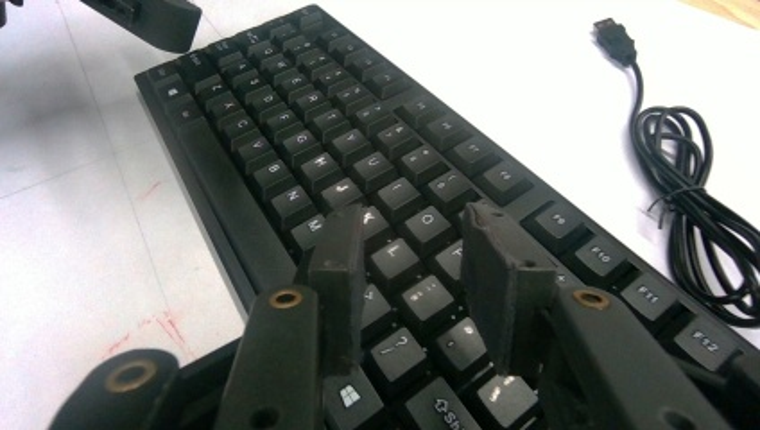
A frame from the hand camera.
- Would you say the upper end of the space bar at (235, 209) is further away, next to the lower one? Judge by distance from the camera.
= Yes.
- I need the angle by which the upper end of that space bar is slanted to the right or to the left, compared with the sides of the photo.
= 28 degrees to the left.
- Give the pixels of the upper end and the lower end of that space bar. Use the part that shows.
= (189, 123) and (279, 289)
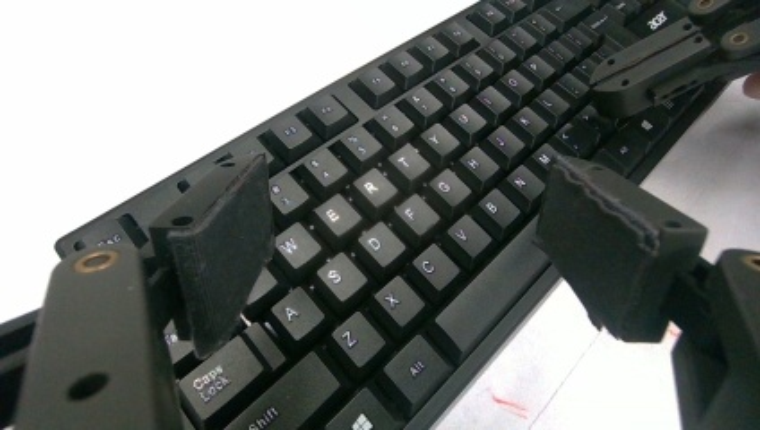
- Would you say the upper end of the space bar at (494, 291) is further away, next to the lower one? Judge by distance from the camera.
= Yes.
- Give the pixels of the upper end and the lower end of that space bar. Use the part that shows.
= (548, 231) and (441, 350)
